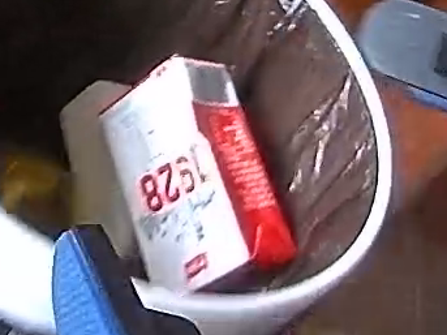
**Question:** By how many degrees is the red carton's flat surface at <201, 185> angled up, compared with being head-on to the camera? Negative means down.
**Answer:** 3

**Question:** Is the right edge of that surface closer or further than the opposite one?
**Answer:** closer

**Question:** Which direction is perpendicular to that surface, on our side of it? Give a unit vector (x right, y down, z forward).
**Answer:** [-0.55, -0.05, -0.83]

